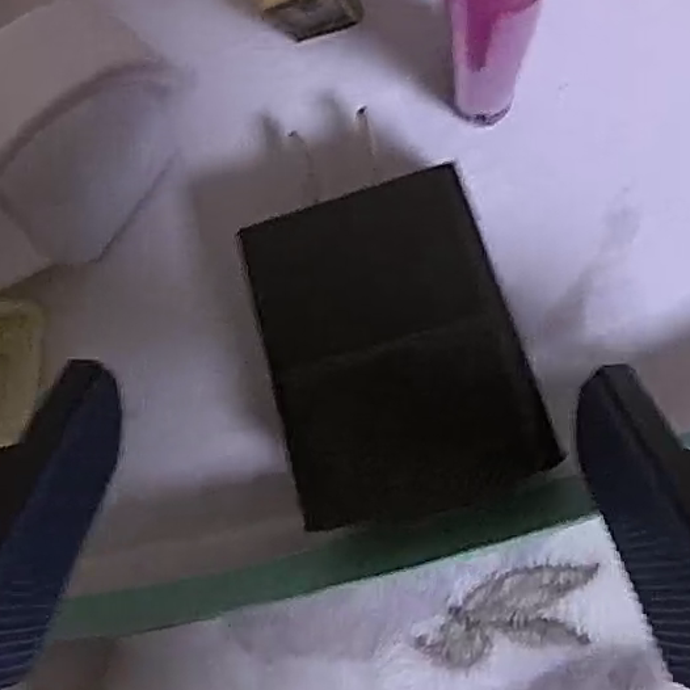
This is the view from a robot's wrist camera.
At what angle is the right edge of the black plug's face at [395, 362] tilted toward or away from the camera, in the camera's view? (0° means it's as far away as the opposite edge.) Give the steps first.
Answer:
Normal (right, down, forward): (-0.16, -0.01, -0.99)
Result: toward the camera by 6°
